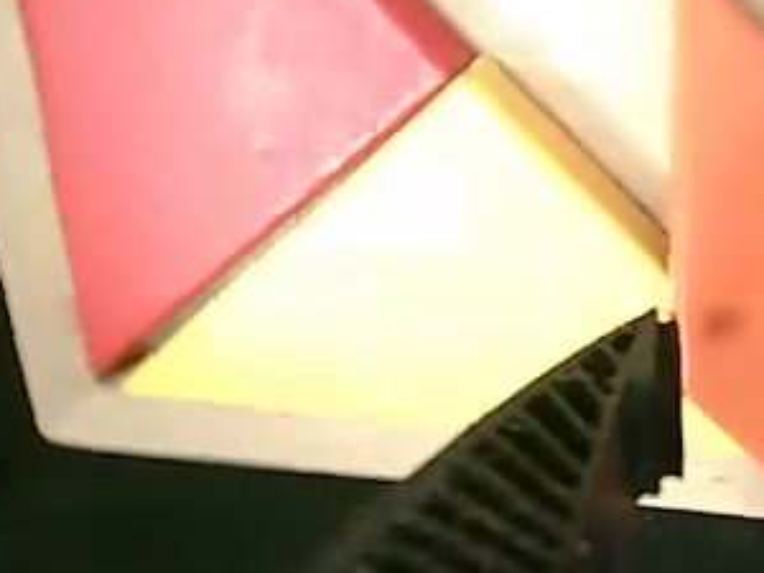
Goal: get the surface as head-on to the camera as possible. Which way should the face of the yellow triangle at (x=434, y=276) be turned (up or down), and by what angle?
turn it 31 degrees up

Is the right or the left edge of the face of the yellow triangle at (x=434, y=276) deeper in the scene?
the left edge

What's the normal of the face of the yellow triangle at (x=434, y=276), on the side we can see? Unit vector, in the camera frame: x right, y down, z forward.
[-0.32, 0.50, -0.81]

